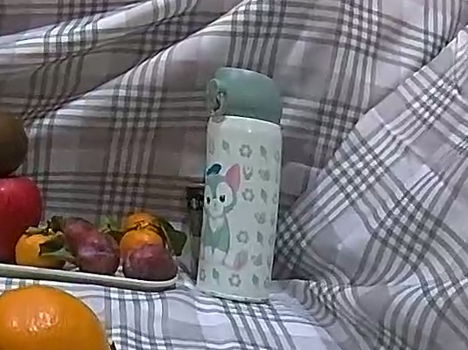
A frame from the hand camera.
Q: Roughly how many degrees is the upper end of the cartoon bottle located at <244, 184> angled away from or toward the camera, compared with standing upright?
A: 14° away from the camera
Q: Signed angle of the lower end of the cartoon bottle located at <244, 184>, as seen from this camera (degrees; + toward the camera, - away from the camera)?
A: 3
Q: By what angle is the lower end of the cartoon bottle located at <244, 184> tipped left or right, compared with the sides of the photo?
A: 6° left
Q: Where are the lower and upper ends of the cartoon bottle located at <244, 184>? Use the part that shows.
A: <228, 297> and <253, 70>
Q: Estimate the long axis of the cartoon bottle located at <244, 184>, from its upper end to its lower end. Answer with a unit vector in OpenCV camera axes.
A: [-0.15, 0.99, -0.06]
